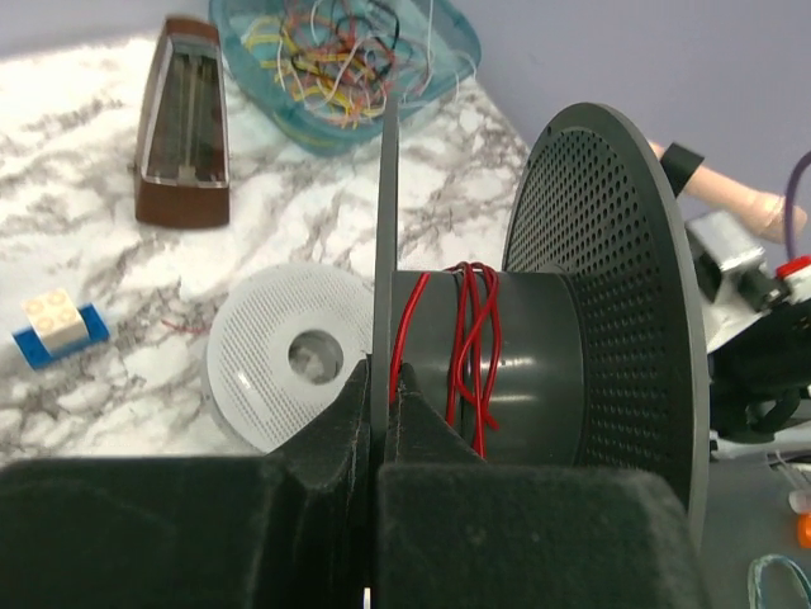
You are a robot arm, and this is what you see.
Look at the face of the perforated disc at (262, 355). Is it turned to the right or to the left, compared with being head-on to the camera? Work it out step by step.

Normal (right, down, forward): x=0.44, y=-0.34, z=-0.83
Result: right

